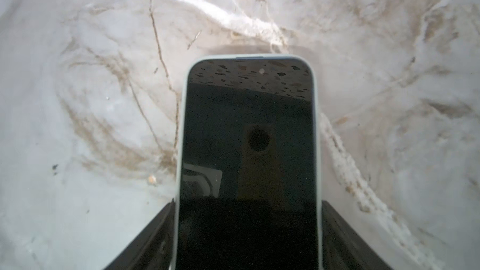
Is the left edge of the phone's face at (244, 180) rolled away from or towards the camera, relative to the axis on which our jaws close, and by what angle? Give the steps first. Normal (right, down, forward): [-0.10, -0.02, -1.00]
Line between the fingertips: [1.00, 0.00, -0.03]
Result: 4 degrees away from the camera
